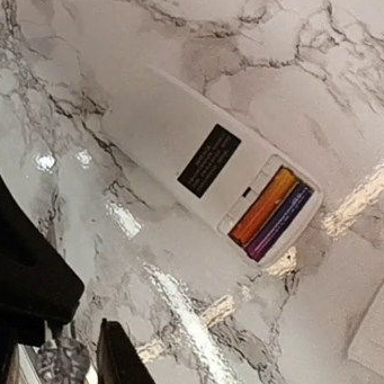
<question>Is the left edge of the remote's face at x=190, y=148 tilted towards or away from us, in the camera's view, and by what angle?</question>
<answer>Away by 18°</answer>
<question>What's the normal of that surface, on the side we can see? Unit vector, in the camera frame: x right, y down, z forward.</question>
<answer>(-0.29, -0.12, -0.95)</answer>
